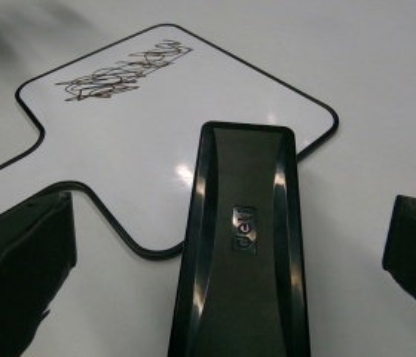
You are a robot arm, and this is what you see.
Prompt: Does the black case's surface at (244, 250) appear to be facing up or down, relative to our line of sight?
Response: Up

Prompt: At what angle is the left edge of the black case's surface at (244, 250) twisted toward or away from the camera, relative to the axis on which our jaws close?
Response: 3 degrees away

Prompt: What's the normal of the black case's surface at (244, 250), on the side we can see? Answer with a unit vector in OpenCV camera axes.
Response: [-0.02, -0.57, -0.82]

